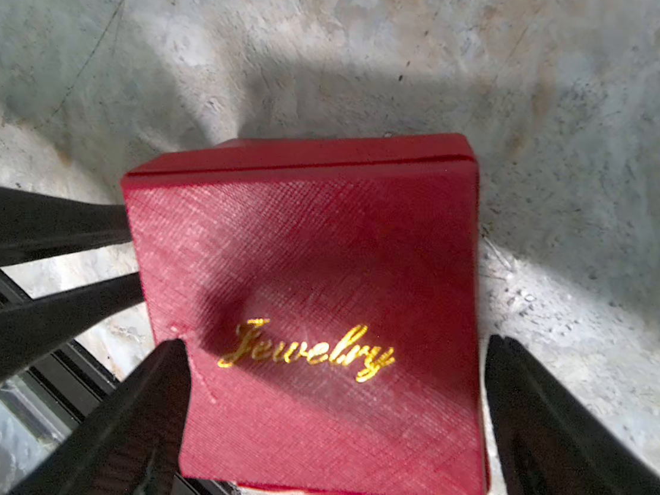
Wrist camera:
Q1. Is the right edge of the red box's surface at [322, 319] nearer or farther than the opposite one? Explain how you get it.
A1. Normal (right, down, forward): x=-0.15, y=0.48, z=-0.87
Result: nearer

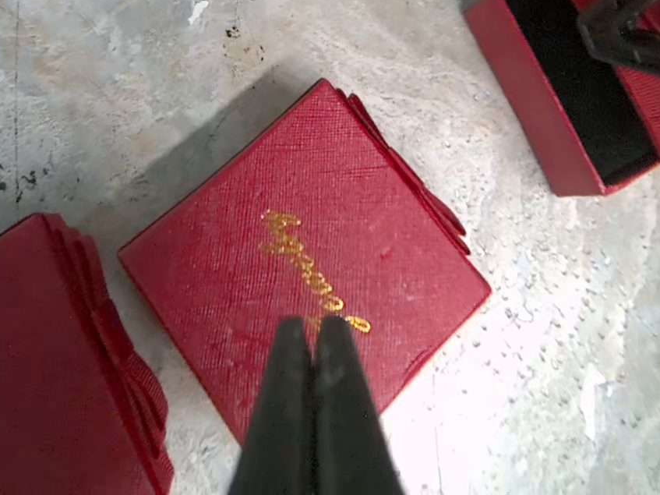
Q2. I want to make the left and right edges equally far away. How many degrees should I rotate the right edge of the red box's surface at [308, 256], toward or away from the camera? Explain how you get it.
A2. Normal (right, down, forward): x=0.14, y=0.05, z=-0.99
Result: turn it 6 degrees toward the camera

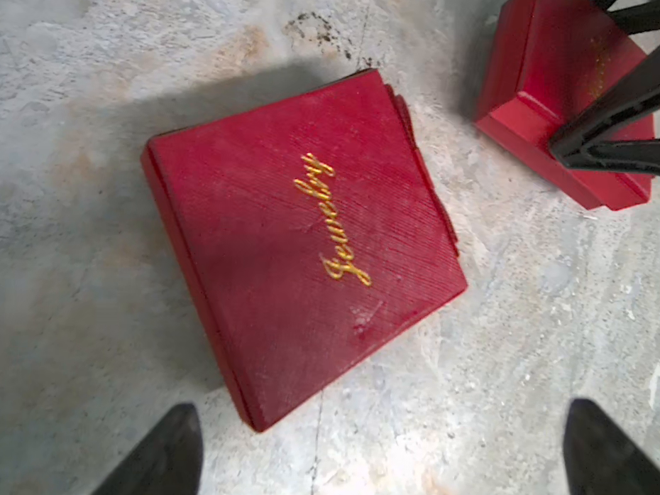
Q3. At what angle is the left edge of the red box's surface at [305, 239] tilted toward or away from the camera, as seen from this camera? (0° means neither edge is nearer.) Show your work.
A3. Normal (right, down, forward): x=0.34, y=-0.05, z=-0.94
Result: 17 degrees toward

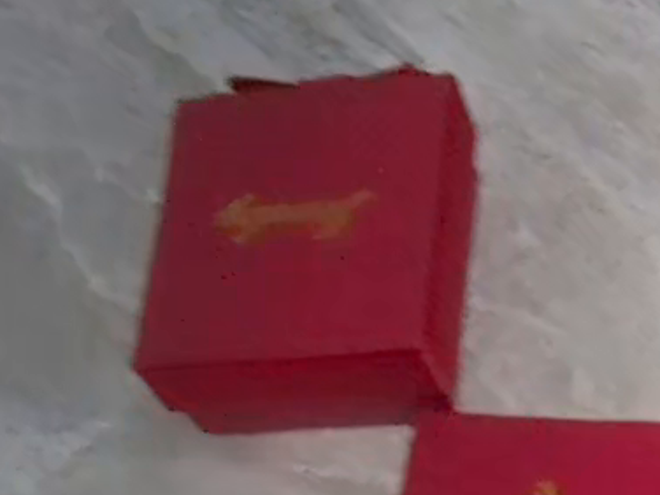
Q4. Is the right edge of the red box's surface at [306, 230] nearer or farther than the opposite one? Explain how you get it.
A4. Normal (right, down, forward): x=-0.38, y=-0.62, z=-0.68
Result: nearer

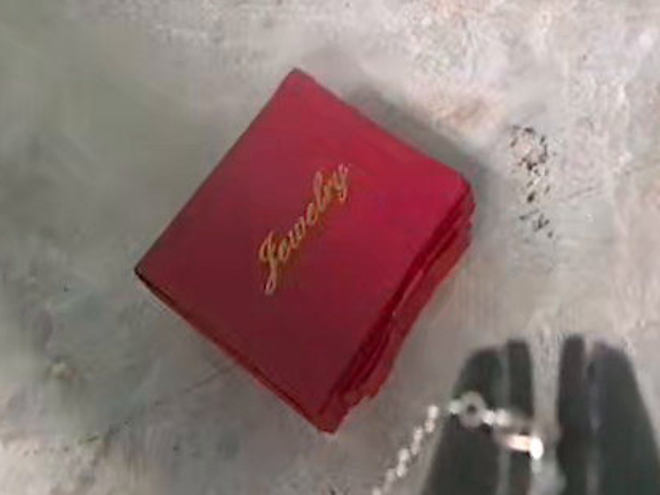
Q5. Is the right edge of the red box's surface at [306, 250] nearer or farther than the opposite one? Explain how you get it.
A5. Normal (right, down, forward): x=-0.19, y=-0.34, z=-0.92
Result: nearer

